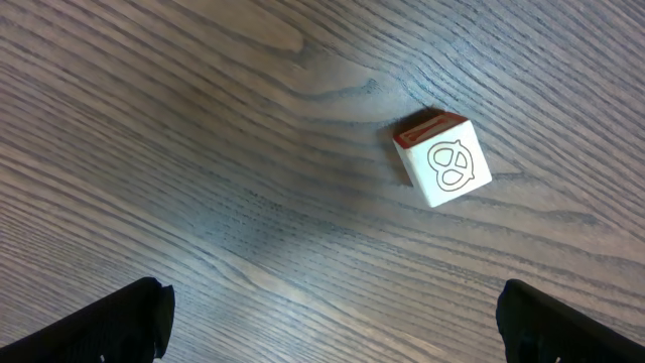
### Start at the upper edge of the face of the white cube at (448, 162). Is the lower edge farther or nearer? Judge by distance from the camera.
farther

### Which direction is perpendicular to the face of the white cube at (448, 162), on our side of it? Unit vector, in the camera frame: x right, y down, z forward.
[-0.05, 0.29, -0.96]

